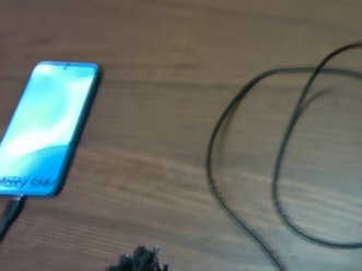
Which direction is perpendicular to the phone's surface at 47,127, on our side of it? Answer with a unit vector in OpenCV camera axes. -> x=-0.39, y=-0.39, z=-0.84
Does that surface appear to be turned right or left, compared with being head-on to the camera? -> left
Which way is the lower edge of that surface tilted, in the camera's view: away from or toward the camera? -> toward
